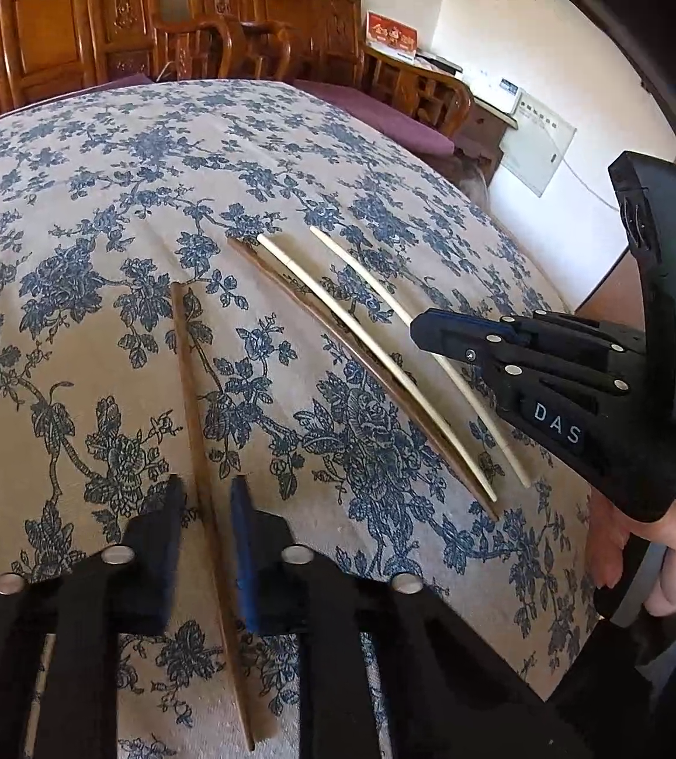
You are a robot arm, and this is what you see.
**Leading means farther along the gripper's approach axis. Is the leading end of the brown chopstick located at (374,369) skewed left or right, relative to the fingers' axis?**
left

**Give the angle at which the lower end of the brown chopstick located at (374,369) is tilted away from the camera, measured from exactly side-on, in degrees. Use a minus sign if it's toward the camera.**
-5

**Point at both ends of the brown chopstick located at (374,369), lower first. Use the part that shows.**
(498,517) and (228,240)

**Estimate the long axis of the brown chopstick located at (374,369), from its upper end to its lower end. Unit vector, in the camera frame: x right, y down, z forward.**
x=0.70, y=0.70, z=-0.12

